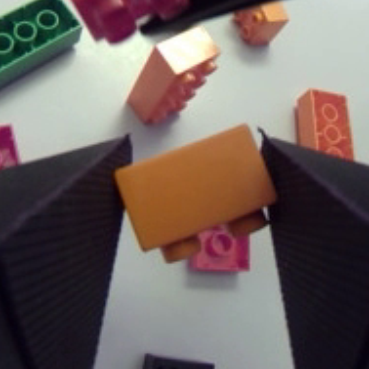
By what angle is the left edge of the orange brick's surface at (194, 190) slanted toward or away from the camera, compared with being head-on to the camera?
2 degrees toward
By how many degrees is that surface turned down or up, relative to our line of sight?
1 degree down
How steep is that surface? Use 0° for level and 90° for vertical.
24 degrees
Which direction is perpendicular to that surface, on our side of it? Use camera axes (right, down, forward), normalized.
(0.01, 0.01, -1.00)
